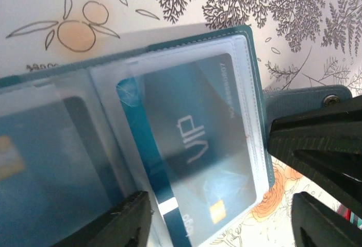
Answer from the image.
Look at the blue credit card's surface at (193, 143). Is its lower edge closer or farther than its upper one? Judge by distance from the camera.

farther

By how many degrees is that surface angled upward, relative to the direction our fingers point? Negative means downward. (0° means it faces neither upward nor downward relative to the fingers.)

13

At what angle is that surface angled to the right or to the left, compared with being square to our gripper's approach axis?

39 degrees to the right

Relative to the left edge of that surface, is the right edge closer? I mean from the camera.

nope

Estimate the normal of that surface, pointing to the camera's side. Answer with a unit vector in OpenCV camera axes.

x=0.46, y=0.15, z=-0.87

